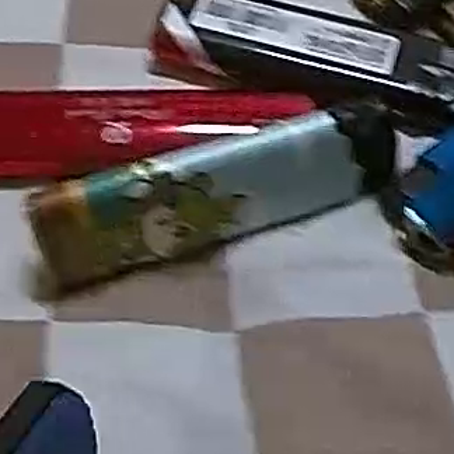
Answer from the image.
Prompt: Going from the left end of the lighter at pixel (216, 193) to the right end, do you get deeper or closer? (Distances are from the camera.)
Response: deeper

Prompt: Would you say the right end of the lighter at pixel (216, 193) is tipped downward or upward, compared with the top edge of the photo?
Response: up

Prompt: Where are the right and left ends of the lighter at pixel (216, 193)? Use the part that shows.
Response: (394, 136) and (39, 251)

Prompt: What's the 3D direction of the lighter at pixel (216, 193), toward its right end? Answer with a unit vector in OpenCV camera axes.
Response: (0.94, -0.31, 0.15)

